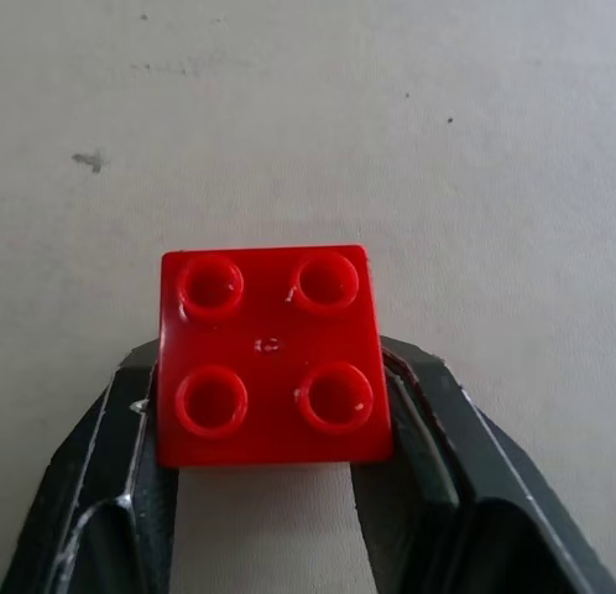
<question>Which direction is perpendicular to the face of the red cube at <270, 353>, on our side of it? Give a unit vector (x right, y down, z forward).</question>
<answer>x=0.11, y=-0.36, z=-0.93</answer>
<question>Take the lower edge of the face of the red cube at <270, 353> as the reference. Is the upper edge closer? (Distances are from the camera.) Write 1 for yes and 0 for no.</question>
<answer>0</answer>
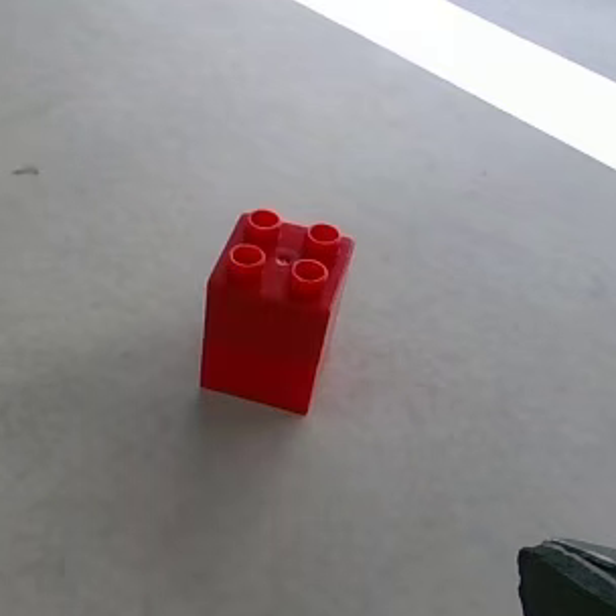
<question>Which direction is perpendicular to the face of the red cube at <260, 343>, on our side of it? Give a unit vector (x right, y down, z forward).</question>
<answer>x=-0.23, y=0.56, z=-0.80</answer>
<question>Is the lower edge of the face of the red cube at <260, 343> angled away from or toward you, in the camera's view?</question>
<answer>Away from me</answer>
